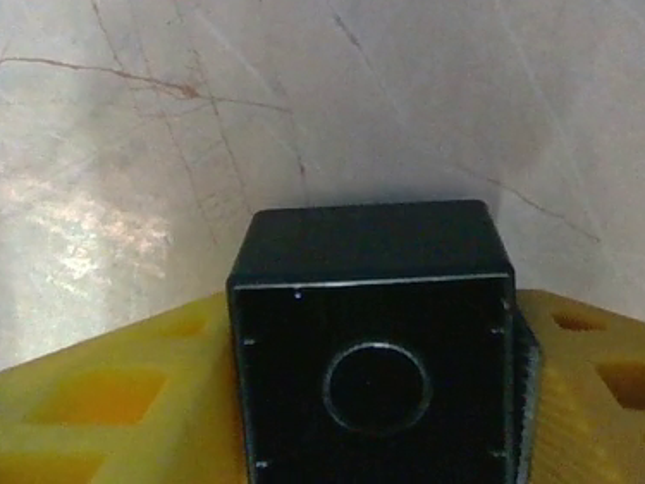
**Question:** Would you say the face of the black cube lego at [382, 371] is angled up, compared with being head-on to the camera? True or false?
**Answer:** False

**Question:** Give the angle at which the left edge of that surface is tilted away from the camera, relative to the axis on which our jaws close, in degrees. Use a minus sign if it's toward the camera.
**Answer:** 0

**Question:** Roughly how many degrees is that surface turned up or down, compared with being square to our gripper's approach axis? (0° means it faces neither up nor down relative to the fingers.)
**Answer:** Up by 18 degrees

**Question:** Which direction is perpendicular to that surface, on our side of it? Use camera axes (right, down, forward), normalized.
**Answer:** (-0.07, 0.38, -0.92)

